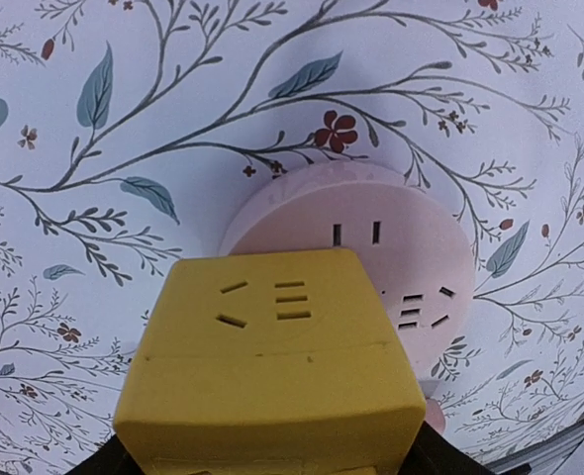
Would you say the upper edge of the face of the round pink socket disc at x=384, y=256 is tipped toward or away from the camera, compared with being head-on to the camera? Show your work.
Normal (right, down, forward): [0.08, 0.42, -0.90]
Result: Toward
